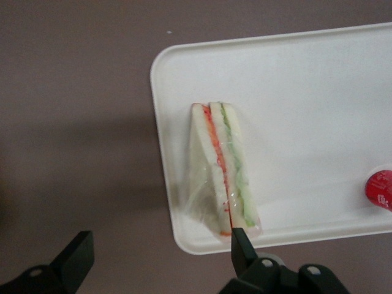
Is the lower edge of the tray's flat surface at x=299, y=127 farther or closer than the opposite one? Farther.
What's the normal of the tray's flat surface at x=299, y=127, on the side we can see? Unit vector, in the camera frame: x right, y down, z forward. [0.03, 0.22, -0.98]
